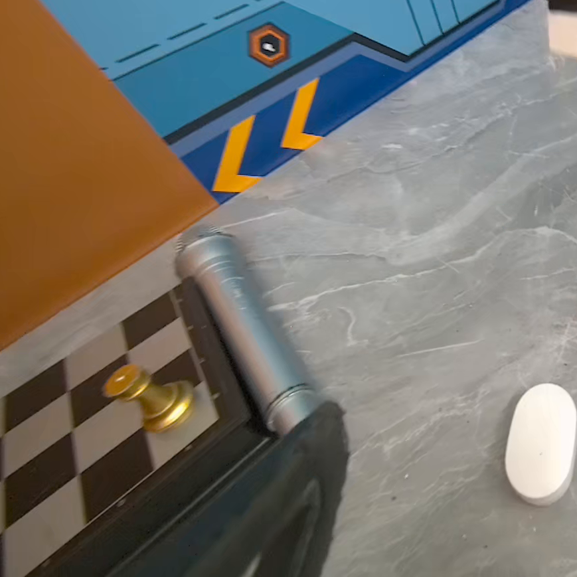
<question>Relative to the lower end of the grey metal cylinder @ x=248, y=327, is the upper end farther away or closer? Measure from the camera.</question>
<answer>farther away</answer>
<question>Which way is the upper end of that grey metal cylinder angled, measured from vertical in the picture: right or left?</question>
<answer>left</answer>
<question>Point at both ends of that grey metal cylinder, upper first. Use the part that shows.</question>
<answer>x=199, y=228 and x=297, y=425</answer>
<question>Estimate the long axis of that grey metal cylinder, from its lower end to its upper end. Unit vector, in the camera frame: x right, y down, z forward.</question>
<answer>x=-0.36, y=-0.60, z=0.71</answer>
